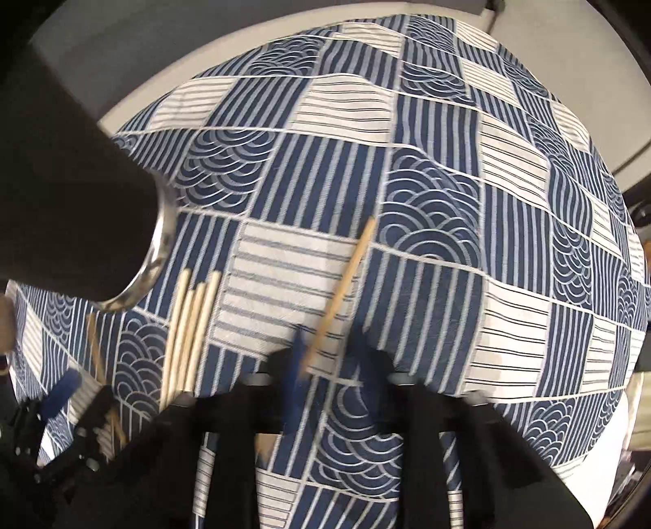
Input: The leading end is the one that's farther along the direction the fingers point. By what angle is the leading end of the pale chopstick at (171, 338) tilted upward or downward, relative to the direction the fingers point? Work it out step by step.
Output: Ends: upper (186, 267); lower (163, 410)
Axis, lower to upper (right, down, forward): x=0.19, y=-0.95, z=0.24
Fingers: x=0.00, y=-0.23, z=0.97
Result: 62° up.
